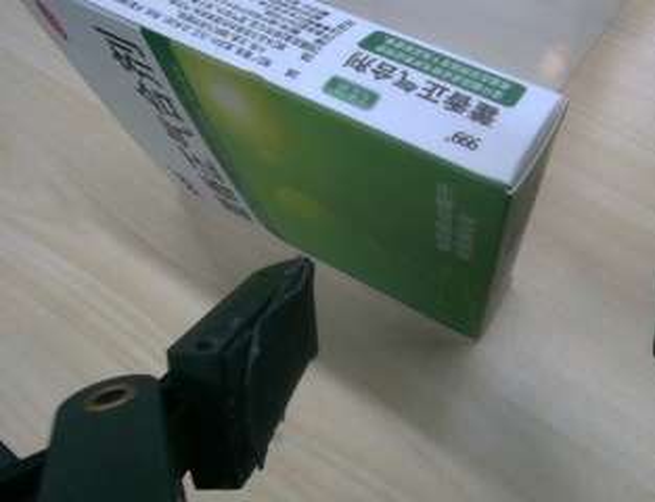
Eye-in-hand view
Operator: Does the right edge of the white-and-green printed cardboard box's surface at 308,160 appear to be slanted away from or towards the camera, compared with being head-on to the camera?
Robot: Towards the camera
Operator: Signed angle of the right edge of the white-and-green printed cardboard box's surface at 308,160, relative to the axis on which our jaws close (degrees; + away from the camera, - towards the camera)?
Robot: -29
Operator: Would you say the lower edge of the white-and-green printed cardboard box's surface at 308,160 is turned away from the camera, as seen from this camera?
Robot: Yes
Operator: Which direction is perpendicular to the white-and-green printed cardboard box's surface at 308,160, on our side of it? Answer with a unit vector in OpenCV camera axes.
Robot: [-0.57, 0.77, -0.28]
